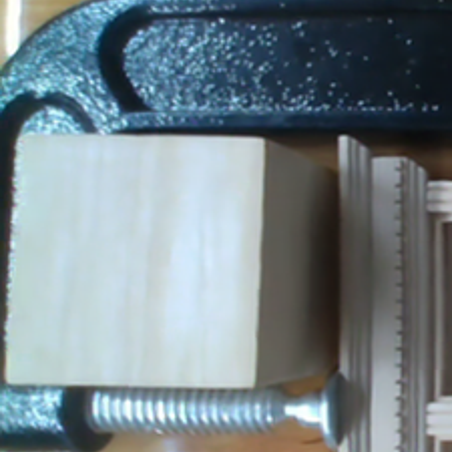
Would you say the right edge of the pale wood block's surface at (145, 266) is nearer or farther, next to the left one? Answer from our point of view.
nearer
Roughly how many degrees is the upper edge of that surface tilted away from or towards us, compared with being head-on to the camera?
away by 3°
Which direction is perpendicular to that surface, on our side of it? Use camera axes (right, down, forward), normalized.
(-0.41, -0.08, -0.91)
